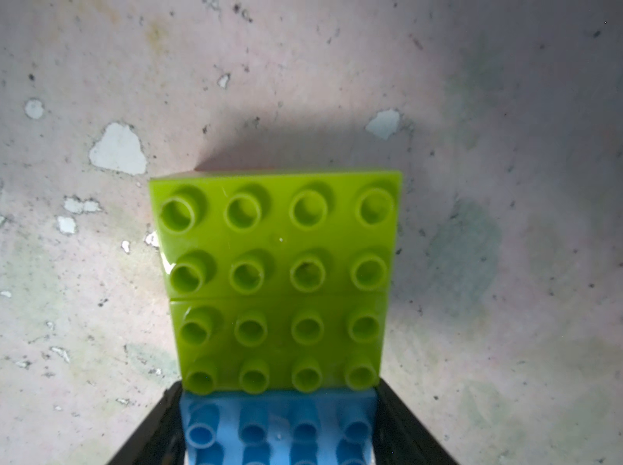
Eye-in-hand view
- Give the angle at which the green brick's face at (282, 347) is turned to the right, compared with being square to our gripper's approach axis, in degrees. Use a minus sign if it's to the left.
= 1
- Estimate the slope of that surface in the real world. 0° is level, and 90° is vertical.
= 1°.
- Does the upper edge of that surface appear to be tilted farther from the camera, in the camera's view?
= Nope.
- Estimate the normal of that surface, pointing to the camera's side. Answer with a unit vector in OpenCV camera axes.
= [0.15, 0.28, -0.95]
